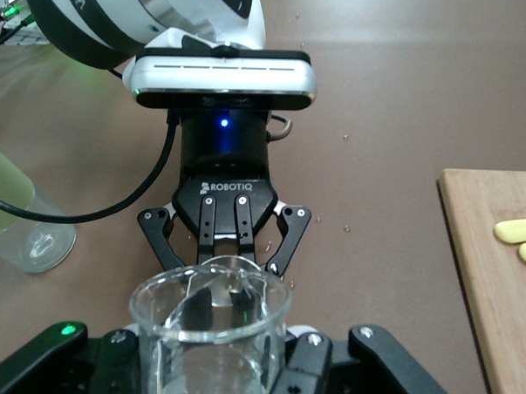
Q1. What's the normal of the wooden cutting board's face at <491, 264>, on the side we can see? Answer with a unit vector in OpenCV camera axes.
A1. [-0.09, -0.57, -0.82]

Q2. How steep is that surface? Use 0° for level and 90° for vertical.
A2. 1 degree.

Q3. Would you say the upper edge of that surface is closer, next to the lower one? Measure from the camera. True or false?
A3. False.

